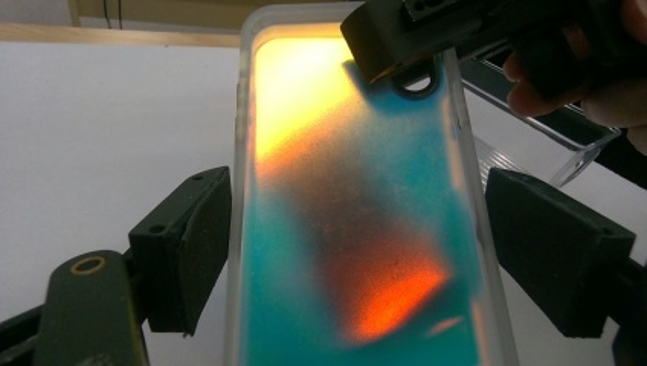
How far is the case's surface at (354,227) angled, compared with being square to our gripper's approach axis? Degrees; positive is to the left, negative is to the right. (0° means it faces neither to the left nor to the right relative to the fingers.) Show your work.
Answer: Normal (right, down, forward): [-0.04, -0.33, -0.94]
Fingers: [0.00, -0.30, 0.95]
Result: 3
